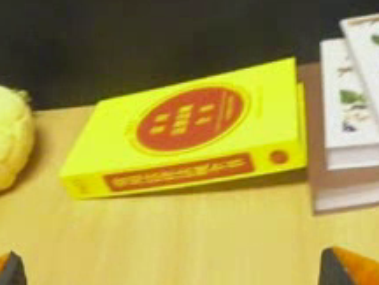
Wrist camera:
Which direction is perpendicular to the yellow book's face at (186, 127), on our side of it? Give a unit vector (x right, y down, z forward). (-0.35, -0.75, -0.57)
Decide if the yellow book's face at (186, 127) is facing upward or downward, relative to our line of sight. upward
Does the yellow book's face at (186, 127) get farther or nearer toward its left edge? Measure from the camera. farther
